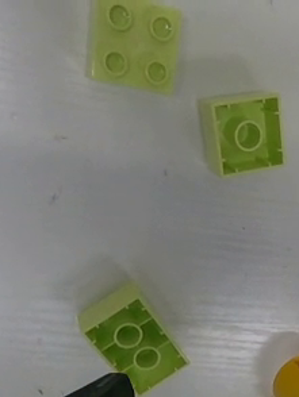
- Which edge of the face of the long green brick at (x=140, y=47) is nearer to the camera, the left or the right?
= Left
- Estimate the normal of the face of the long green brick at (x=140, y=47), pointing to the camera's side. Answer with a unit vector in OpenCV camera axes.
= (0.24, 0.26, -0.94)
